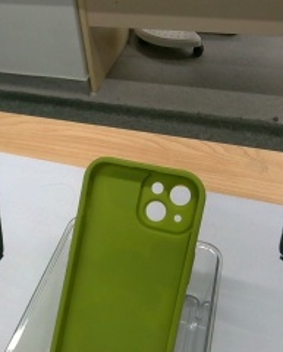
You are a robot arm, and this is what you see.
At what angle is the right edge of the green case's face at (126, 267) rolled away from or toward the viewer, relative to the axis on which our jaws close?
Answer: 13 degrees toward
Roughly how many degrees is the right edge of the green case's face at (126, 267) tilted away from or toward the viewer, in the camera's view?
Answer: 10 degrees toward
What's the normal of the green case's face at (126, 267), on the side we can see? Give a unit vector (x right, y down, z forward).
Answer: [-0.13, -0.08, -0.99]
